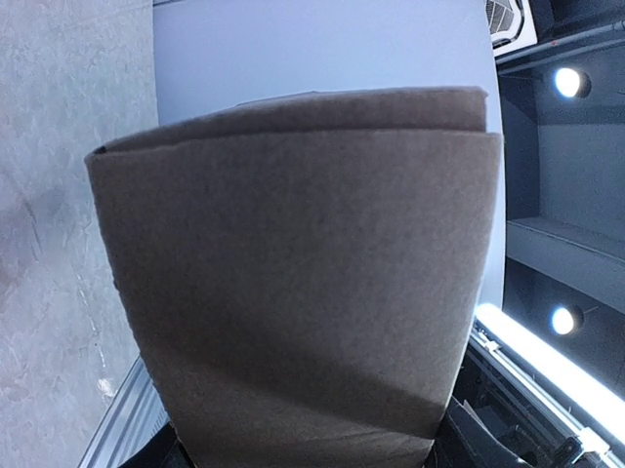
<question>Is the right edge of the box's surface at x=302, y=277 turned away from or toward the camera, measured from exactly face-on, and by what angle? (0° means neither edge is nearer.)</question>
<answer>away by 3°</answer>
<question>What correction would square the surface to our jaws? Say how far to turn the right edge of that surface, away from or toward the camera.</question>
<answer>turn it toward the camera by 4°</answer>
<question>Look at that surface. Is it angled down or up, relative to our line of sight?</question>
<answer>down</answer>
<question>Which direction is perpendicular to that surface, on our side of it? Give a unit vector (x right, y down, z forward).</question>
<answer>[0.07, 0.33, -0.94]</answer>
